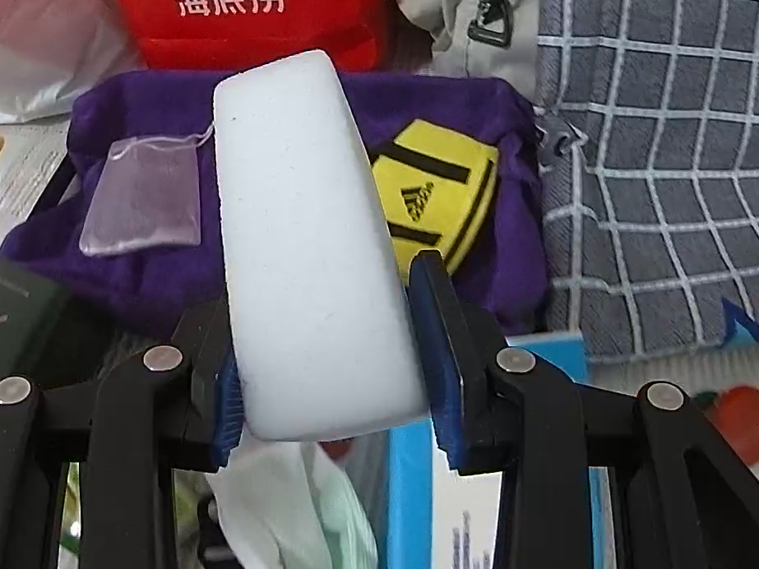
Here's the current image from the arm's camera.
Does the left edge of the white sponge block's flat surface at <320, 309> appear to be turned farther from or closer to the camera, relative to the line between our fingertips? Farther.
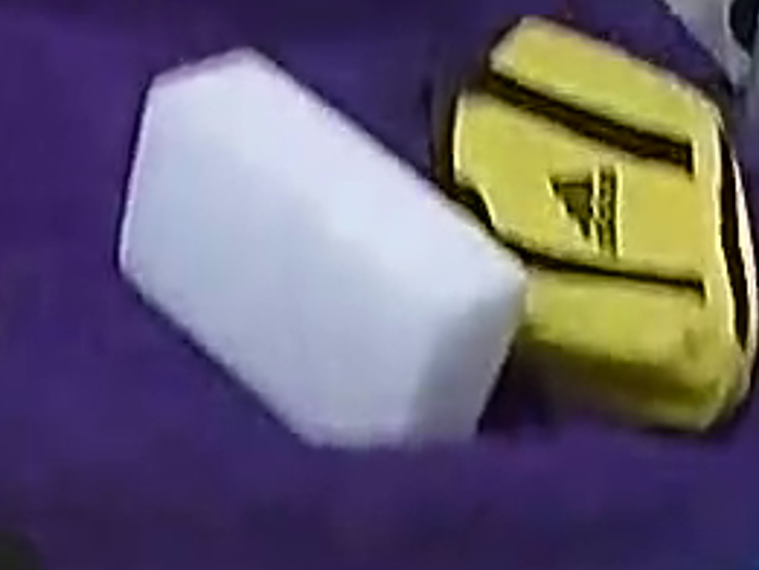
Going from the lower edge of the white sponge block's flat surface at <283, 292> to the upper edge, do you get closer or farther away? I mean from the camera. Closer.
